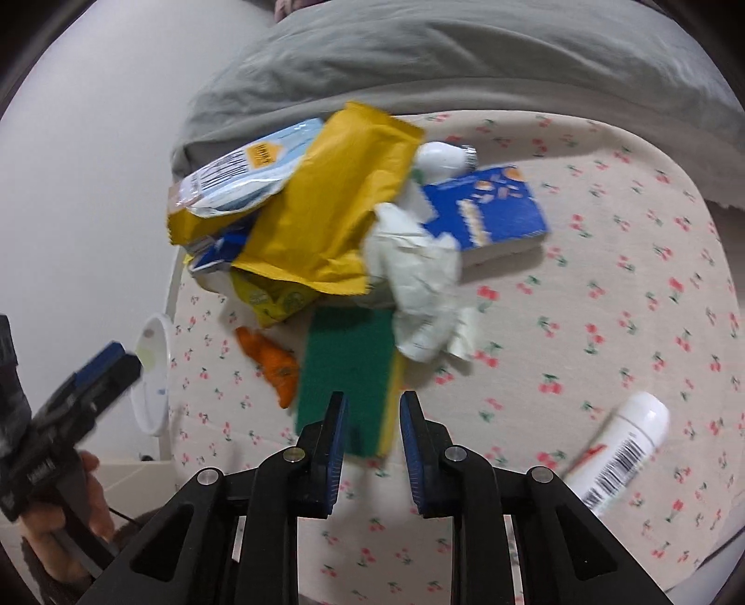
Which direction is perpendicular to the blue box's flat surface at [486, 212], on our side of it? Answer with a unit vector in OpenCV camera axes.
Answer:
(-0.38, -0.29, -0.88)
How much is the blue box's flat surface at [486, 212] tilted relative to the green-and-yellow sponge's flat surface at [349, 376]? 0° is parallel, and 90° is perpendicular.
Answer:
4°
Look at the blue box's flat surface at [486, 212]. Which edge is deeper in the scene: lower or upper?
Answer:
the upper edge
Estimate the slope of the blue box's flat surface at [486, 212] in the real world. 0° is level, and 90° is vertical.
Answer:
0°
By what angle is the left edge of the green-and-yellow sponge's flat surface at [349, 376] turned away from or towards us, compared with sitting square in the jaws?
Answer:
18° away from us
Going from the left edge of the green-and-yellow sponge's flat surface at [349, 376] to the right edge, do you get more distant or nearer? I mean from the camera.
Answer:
nearer
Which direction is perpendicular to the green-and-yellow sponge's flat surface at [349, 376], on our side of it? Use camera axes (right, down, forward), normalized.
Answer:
(-0.31, -0.27, -0.91)
